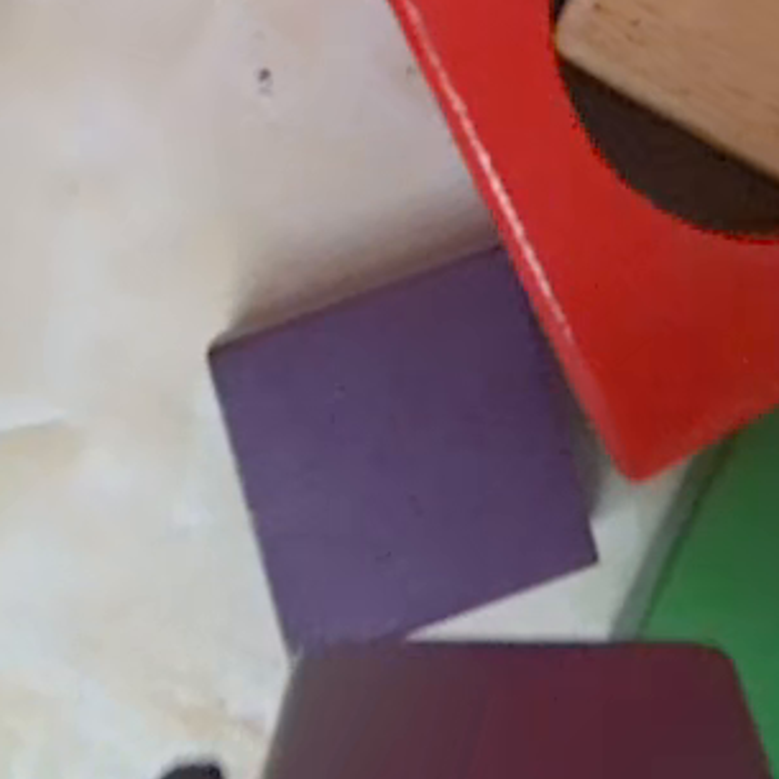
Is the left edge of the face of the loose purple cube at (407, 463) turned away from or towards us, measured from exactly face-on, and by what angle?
away from us by 1 deg
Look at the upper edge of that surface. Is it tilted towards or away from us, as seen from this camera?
towards us
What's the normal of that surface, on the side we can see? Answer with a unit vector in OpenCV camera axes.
[-0.03, 0.12, -0.99]
